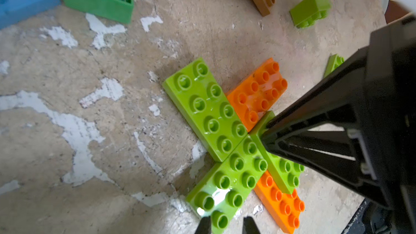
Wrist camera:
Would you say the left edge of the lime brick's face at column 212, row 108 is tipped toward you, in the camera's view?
Yes

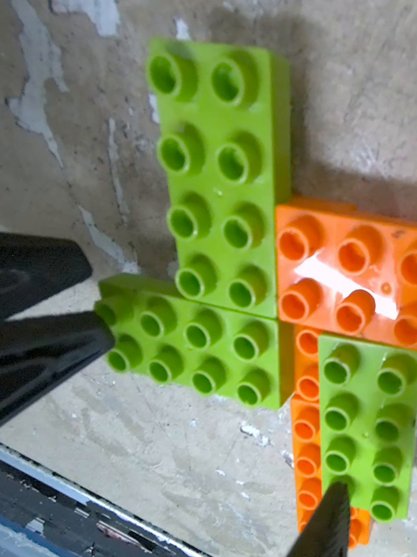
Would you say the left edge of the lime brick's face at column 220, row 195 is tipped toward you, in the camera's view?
No

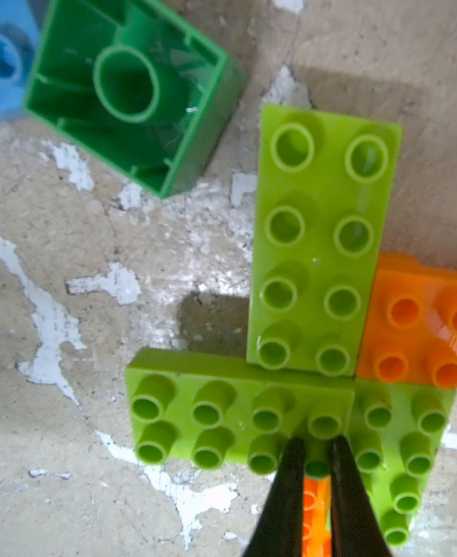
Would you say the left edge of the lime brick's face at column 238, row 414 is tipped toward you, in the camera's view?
No

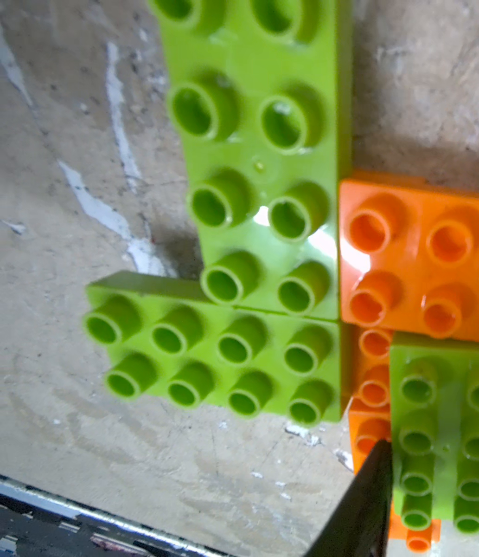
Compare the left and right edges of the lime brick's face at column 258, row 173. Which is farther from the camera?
Left

